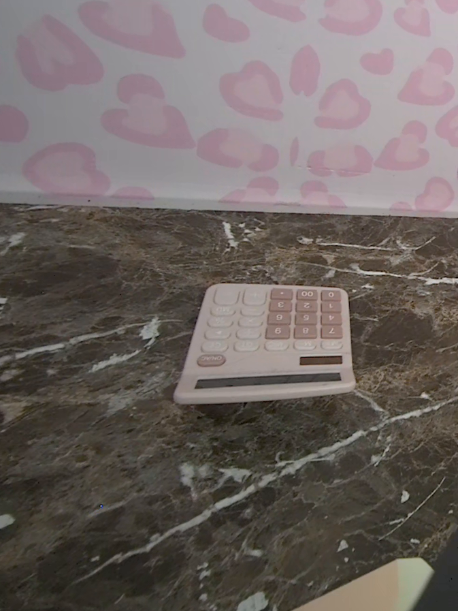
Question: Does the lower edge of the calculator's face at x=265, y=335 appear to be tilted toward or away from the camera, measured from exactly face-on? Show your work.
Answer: Normal (right, down, forward): (0.02, -0.77, -0.63)
Result: Toward

